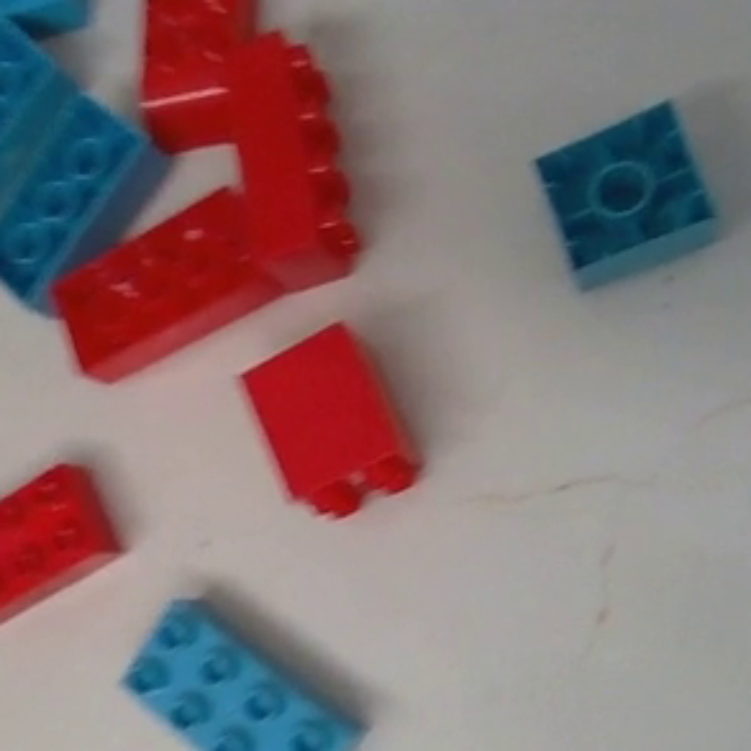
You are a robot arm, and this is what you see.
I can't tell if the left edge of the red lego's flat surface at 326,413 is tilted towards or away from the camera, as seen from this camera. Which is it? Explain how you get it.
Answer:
Normal (right, down, forward): [-0.24, -0.19, -0.95]
Result: Away
